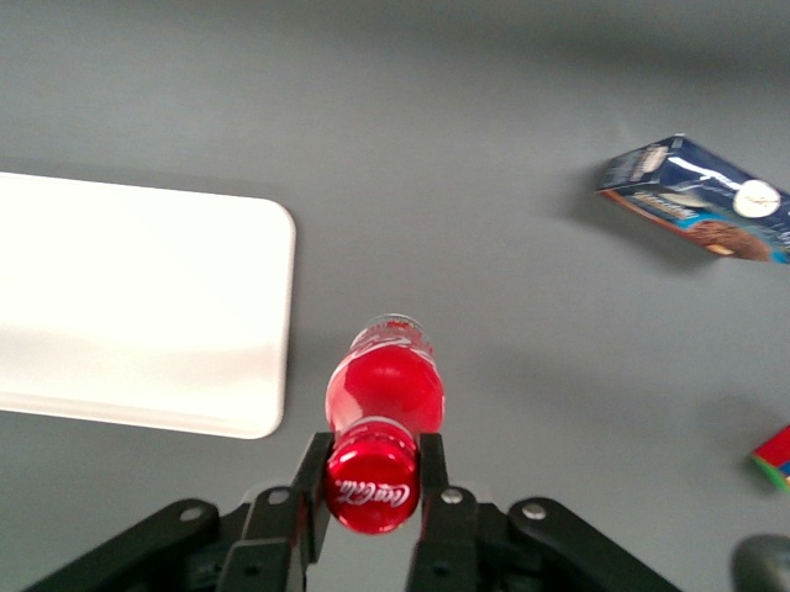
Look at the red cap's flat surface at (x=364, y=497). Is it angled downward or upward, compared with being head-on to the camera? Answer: Downward.
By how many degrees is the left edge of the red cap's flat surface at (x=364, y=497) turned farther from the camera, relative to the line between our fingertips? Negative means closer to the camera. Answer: 3
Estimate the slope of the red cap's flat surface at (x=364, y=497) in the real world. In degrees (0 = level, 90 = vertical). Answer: 3°.
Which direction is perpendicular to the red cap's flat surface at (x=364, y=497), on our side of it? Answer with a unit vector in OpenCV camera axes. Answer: x=-0.06, y=0.08, z=-0.99
